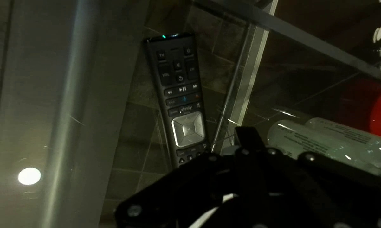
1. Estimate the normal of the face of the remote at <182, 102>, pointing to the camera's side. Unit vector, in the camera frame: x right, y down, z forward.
[0.29, 0.26, -0.92]
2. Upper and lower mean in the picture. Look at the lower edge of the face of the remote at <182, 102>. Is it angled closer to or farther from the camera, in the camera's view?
Farther.
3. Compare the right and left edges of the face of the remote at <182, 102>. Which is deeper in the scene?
Right.
